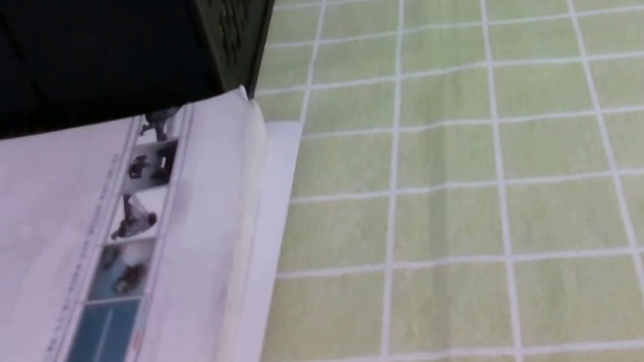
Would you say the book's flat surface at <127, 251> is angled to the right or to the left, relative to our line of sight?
To the left.
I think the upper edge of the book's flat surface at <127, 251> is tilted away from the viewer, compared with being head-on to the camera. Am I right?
Yep.
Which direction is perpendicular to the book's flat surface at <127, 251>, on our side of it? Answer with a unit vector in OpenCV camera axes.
x=-0.25, y=-0.64, z=-0.73
